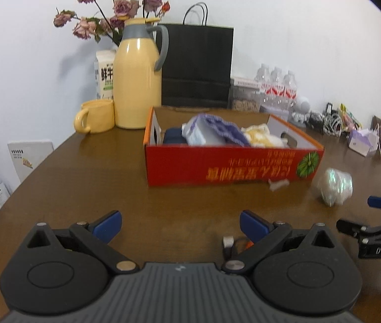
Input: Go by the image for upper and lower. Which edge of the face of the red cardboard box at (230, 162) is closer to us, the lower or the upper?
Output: upper
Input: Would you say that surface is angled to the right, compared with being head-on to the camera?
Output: yep
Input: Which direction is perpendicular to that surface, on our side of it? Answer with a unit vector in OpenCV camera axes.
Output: [0.15, 0.54, -0.83]
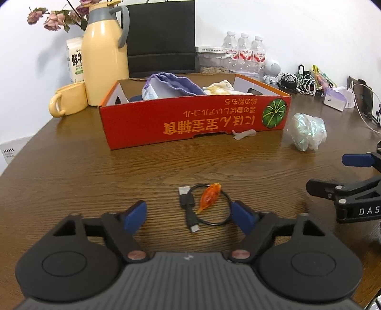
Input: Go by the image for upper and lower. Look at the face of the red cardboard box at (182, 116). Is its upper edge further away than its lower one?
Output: nope
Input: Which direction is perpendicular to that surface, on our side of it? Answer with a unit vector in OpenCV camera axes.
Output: [0.26, 0.59, -0.76]
